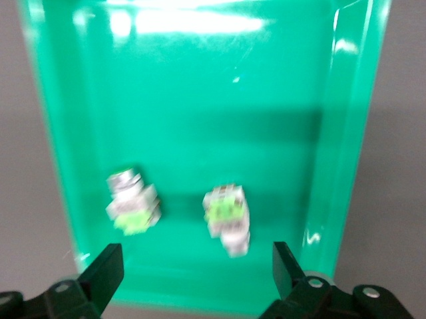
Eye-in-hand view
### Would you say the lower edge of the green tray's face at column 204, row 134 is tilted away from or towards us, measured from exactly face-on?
Away

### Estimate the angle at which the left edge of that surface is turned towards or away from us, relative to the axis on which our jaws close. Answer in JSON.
{"direction": "away", "degrees": 6}

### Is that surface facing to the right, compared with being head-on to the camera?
Nope

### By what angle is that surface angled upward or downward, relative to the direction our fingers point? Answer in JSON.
{"direction": "down", "degrees": 15}

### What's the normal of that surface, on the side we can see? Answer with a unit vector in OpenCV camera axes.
[-0.12, 0.33, -0.94]

